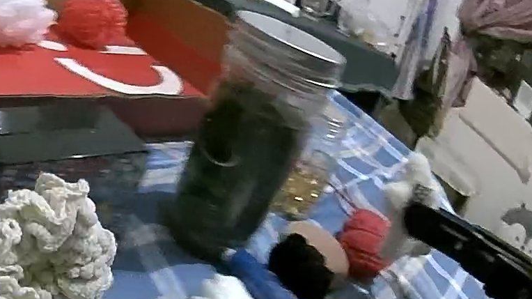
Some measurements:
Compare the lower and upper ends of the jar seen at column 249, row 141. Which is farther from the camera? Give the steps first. Ends: upper column 293, row 26; lower column 193, row 253
Axis, lower to upper (right, down, forward): [0.42, -0.82, -0.38]
Result: lower
